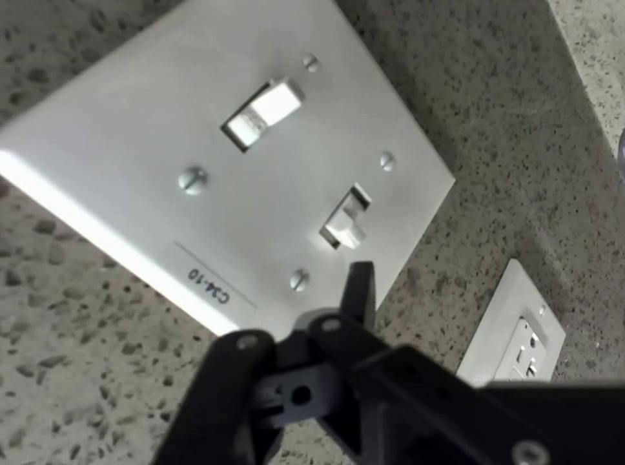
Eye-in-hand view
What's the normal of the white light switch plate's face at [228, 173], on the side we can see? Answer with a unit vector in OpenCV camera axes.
[0.55, -0.05, -0.83]
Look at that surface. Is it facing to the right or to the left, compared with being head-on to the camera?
to the right
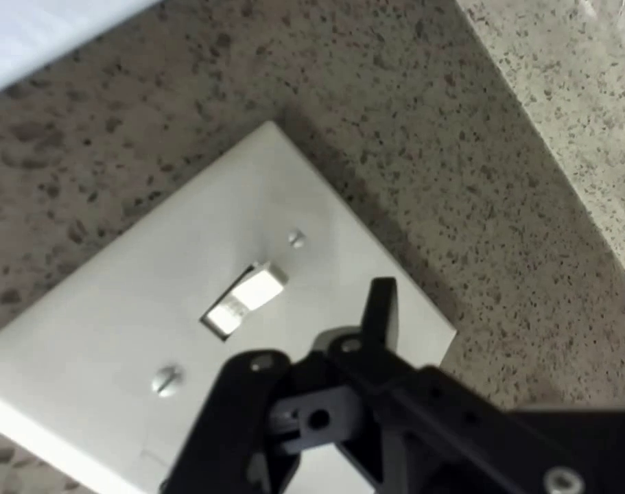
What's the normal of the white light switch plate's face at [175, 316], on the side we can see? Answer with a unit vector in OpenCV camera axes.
[0.51, -0.23, -0.83]
